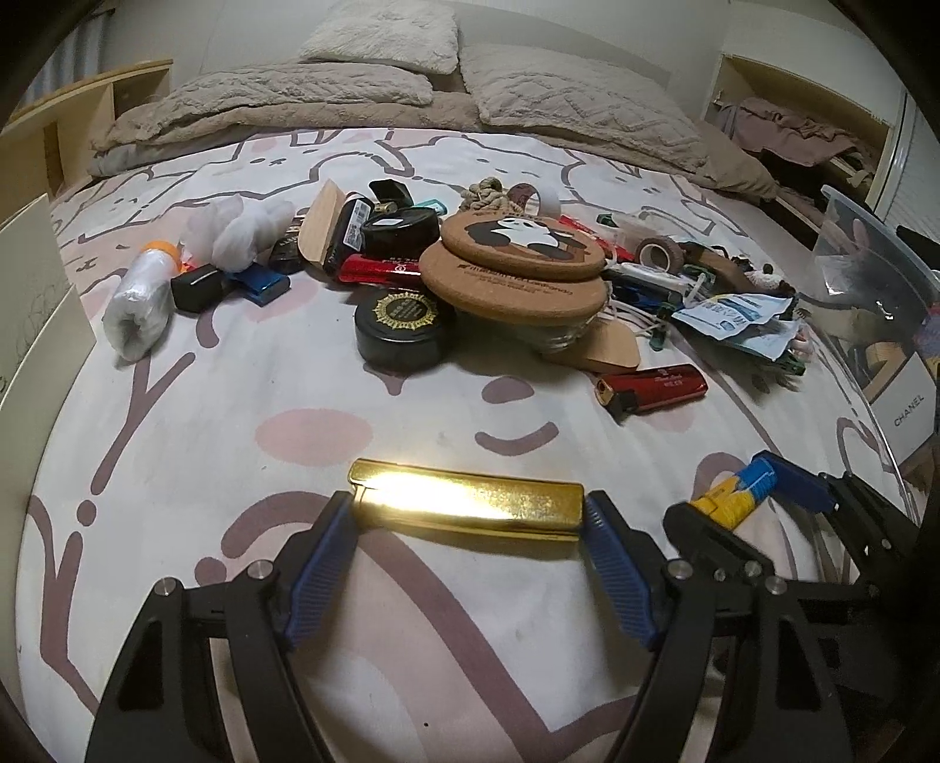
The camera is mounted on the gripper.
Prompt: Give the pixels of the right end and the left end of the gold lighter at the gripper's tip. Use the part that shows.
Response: (582, 516) and (346, 486)

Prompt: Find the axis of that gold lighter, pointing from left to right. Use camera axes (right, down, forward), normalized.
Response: (0.99, 0.10, -0.08)

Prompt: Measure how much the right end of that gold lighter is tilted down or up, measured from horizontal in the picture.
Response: Down by 7 deg

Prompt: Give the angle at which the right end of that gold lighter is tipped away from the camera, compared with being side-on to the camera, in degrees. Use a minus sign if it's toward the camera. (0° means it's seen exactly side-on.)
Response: -4

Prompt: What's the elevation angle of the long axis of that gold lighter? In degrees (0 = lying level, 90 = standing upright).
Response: 7 deg

